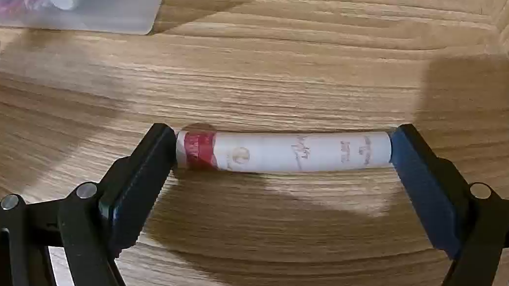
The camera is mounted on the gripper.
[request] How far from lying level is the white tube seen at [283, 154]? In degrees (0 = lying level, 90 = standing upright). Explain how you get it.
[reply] Ends: right [390, 151]; left [176, 148]
Axis, left to right (right, down, forward): (1.00, 0.03, -0.02)
Up: (-0.01, -0.33, -0.94)
Result: 0°
